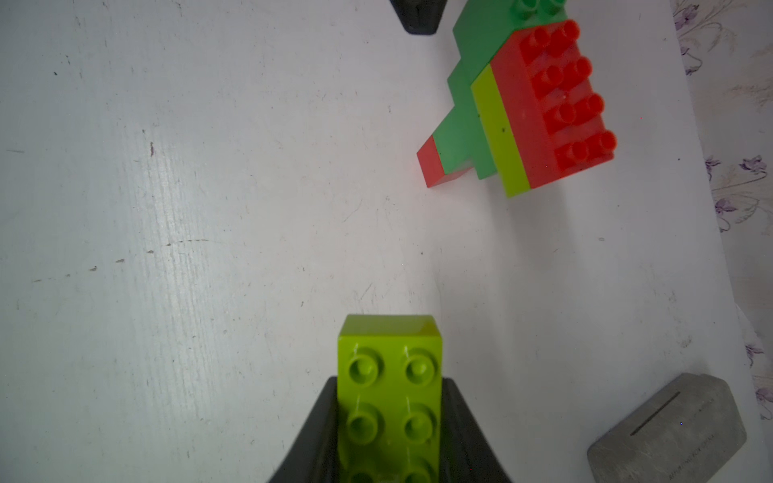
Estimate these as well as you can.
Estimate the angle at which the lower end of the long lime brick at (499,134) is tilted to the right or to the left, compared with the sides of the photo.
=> To the right by 19°.
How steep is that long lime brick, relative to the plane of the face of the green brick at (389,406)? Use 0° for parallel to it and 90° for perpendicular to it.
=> 4°.
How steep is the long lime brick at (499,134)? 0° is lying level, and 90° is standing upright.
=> 3°.
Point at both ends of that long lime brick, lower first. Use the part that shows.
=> (519,193) and (478,71)
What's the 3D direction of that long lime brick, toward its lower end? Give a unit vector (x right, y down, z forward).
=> [0.31, 0.95, -0.05]
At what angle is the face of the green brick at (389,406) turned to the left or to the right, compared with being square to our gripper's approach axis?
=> To the right by 2°.
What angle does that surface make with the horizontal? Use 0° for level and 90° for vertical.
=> 13°.
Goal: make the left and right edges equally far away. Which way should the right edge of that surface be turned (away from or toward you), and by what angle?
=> Turn it toward me by 2°.
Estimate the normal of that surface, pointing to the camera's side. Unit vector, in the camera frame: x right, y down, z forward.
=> [0.02, 0.01, -1.00]
